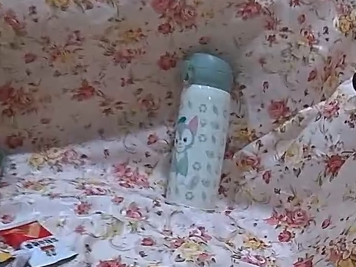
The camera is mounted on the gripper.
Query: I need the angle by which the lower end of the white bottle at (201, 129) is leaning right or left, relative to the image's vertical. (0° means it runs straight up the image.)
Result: Left by 8°.
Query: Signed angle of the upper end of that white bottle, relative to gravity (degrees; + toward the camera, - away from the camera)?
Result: -20
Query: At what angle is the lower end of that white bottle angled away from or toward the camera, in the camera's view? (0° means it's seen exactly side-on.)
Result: Toward the camera by 4°.
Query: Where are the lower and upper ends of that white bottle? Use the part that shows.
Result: (188, 206) and (210, 52)
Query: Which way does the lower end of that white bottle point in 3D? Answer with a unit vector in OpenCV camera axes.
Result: [-0.17, 0.98, -0.05]
